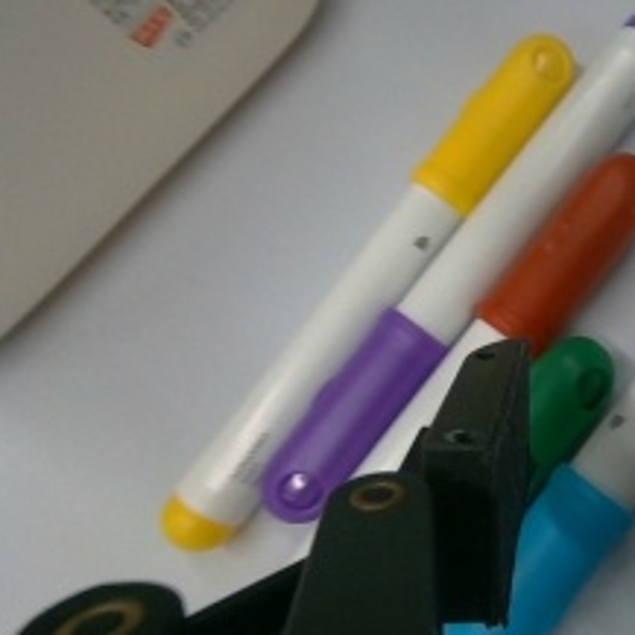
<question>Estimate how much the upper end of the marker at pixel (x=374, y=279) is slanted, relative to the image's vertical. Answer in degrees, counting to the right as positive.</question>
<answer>39</answer>
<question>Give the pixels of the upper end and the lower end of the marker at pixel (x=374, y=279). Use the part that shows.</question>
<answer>(x=563, y=45) and (x=167, y=540)</answer>
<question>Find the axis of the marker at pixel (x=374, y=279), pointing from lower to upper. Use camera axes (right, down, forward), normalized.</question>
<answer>x=0.60, y=-0.80, z=-0.09</answer>
